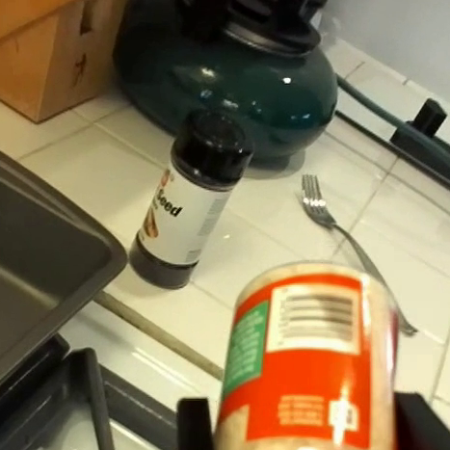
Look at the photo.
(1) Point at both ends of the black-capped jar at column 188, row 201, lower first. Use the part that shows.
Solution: column 152, row 283 and column 226, row 114
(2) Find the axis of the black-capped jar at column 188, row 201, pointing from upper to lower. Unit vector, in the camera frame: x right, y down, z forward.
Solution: x=-0.38, y=0.78, z=0.50
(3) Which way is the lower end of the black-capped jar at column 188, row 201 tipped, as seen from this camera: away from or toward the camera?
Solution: away
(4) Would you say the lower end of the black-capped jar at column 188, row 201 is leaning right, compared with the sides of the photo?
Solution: no
